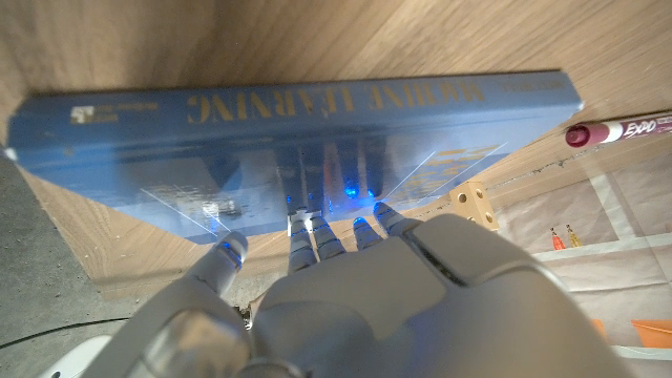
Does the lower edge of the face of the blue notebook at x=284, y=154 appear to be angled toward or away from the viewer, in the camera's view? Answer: Away
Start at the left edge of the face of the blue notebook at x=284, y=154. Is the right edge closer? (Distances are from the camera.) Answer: No
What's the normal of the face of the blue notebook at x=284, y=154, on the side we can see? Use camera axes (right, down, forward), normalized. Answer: [0.21, 0.91, -0.37]
